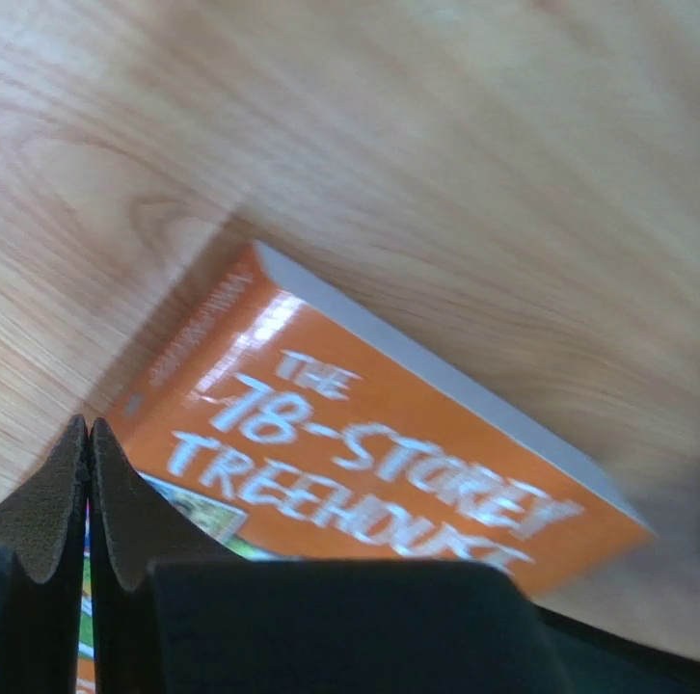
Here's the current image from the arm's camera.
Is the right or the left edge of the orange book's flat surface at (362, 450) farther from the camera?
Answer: right
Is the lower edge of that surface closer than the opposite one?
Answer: no
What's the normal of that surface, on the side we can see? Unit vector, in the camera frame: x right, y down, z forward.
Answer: [0.28, 0.50, -0.82]
